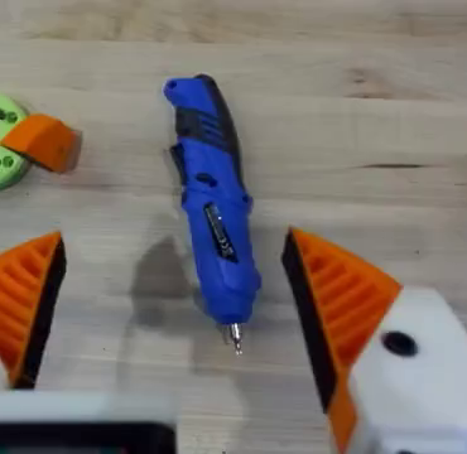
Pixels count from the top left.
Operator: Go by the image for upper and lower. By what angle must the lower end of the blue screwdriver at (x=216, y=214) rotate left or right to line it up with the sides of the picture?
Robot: Turn it left by 10 degrees.
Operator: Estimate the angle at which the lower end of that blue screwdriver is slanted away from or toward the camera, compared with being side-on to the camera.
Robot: Toward by 9 degrees.
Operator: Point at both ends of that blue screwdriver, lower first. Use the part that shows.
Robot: (x=239, y=353) and (x=192, y=74)
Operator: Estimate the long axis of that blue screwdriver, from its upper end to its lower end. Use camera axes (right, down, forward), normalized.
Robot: x=0.17, y=0.98, z=-0.10
